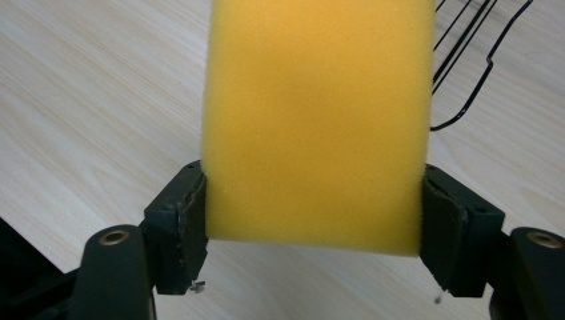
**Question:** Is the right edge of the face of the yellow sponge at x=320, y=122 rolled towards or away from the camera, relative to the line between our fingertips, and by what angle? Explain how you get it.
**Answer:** Normal (right, down, forward): x=-0.06, y=0.05, z=-1.00
Line between the fingertips: x=1.00, y=0.01, z=0.01
Result: 4° towards.

